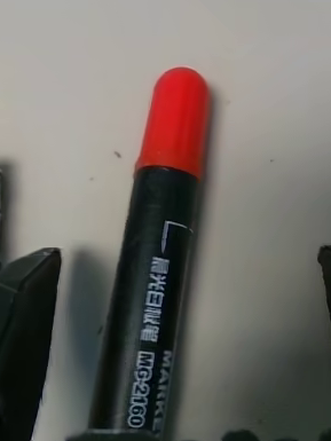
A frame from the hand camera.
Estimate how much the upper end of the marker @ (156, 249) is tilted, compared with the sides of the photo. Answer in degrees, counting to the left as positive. -9
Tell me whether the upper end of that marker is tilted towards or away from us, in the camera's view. Away.
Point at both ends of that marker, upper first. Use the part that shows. (185, 68) and (125, 433)
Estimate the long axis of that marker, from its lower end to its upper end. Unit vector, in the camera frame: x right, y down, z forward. x=0.15, y=-0.95, z=0.26
